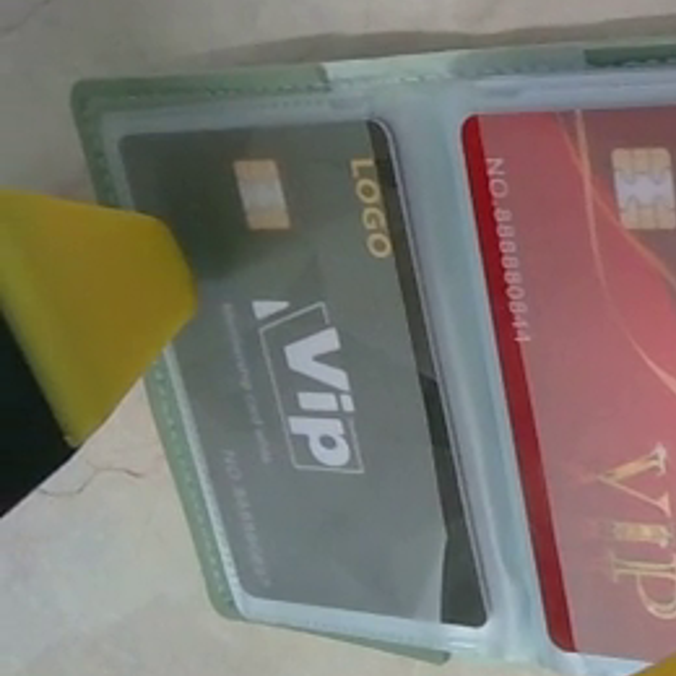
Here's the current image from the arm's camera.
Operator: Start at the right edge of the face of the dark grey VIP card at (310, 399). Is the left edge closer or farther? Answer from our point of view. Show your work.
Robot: Normal (right, down, forward): [-0.69, 0.32, -0.65]
Result: Farther
